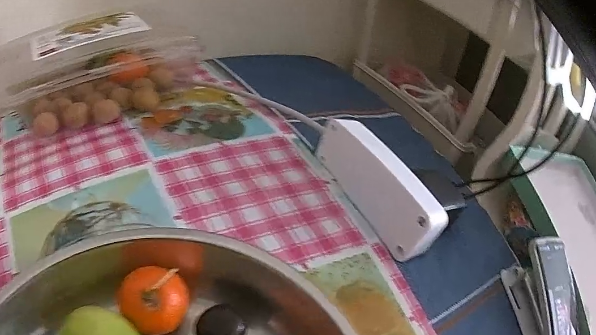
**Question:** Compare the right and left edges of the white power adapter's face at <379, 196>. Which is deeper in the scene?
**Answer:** the left edge

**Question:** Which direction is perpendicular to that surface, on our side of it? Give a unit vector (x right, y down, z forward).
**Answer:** [-0.75, 0.11, -0.65]

